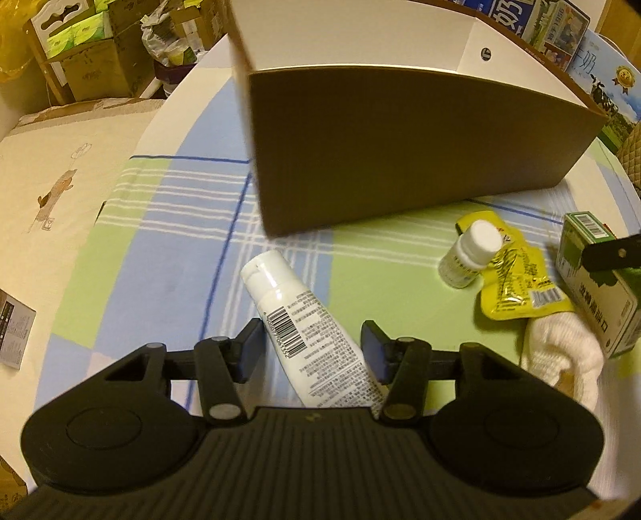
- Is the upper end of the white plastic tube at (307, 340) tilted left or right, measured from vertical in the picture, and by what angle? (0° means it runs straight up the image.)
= 35° left
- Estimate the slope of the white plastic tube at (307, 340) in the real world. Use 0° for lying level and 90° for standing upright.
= 9°
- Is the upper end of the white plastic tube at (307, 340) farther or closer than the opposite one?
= farther
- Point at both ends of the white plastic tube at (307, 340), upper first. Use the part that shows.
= (253, 258) and (364, 419)
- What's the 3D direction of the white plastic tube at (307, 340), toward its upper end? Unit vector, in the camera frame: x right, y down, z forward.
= (-0.55, -0.68, 0.48)
